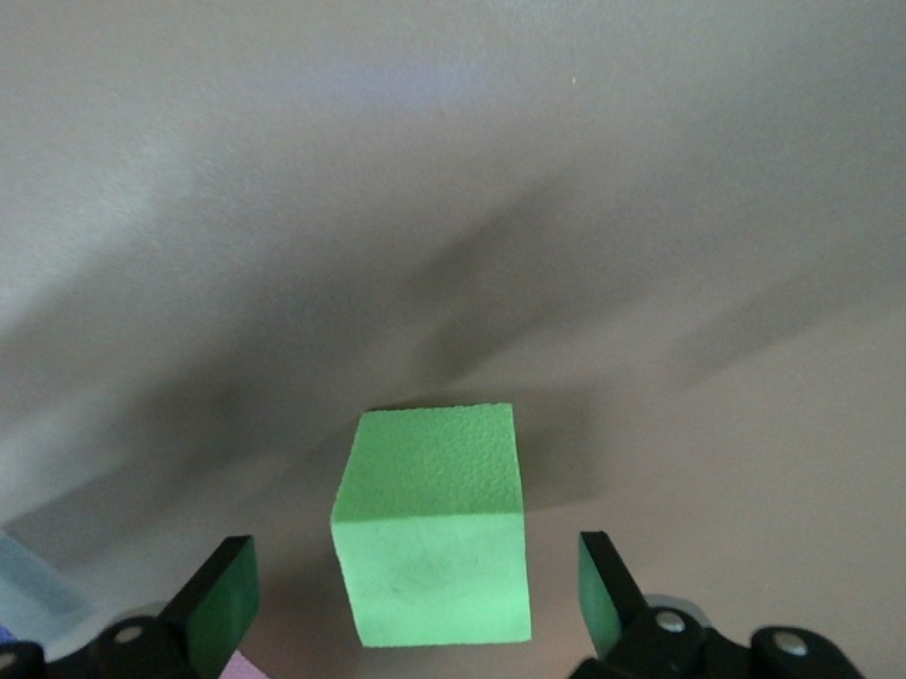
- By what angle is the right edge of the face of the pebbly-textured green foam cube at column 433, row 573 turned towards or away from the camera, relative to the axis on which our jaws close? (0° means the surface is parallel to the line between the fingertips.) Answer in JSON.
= {"direction": "towards", "degrees": 3}
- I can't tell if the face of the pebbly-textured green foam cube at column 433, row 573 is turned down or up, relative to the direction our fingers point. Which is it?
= Down
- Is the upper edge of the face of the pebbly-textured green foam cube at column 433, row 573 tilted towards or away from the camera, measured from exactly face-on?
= Towards
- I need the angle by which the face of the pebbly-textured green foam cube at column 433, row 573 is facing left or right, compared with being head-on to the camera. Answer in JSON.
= {"direction": "left", "degrees": 6}
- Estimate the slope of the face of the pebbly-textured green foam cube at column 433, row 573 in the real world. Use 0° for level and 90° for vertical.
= 2°
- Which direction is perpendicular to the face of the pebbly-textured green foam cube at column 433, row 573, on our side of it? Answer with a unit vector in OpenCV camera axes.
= (-0.04, 0.43, -0.90)
